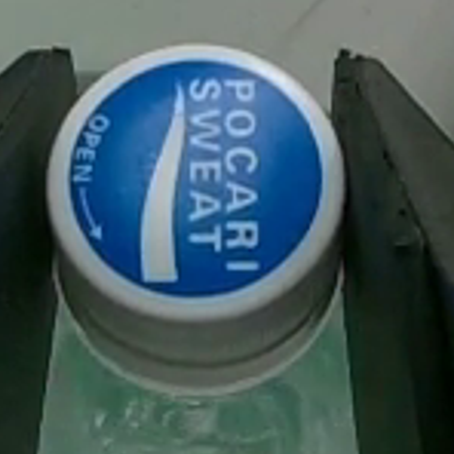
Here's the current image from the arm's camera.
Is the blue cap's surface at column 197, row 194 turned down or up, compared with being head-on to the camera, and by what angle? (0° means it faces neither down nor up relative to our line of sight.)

24 deg up

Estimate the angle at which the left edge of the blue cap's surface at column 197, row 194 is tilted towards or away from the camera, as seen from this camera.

0 deg

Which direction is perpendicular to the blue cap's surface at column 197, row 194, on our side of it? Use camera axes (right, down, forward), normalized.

(0.02, -0.39, -0.92)

